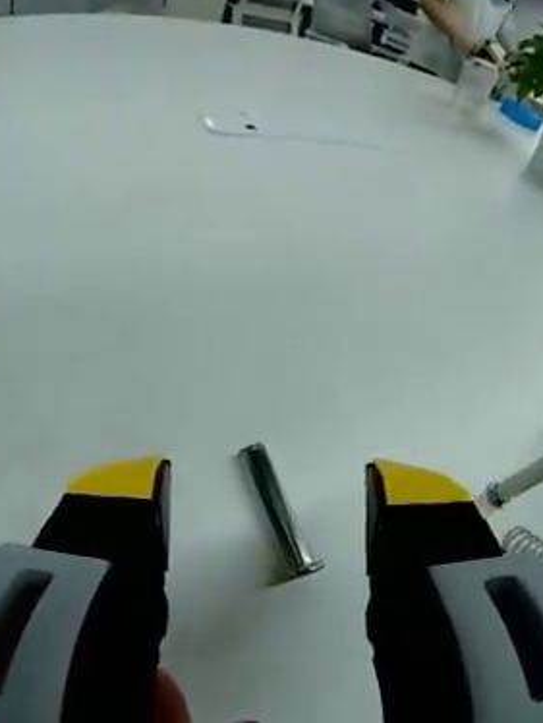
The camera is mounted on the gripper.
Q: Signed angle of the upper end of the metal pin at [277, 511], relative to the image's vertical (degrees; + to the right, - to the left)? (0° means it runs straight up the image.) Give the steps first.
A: Ends: upper [251, 446]; lower [305, 576]
Result: -22
